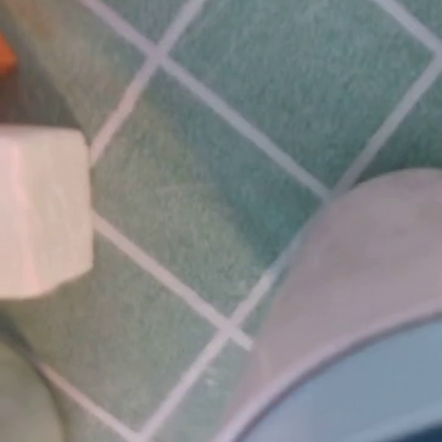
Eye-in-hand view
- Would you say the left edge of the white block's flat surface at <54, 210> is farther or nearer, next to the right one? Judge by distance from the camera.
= nearer
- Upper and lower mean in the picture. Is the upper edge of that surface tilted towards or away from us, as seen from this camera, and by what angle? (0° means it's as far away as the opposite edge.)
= towards by 6 degrees
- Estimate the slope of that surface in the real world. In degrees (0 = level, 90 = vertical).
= 88 degrees
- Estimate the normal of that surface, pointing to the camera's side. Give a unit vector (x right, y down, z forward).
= (0.95, 0.06, -0.31)
